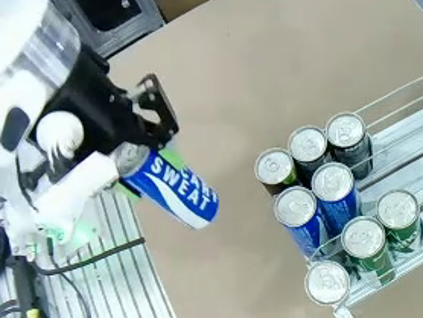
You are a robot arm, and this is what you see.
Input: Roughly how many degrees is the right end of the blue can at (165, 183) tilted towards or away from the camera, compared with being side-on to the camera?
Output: Away by 39 degrees.
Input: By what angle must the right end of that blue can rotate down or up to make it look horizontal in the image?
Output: Turn it up by 34 degrees.
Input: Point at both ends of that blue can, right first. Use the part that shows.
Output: (215, 217) and (116, 149)
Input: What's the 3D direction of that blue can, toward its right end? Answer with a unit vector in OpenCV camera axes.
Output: [0.60, 0.46, 0.65]
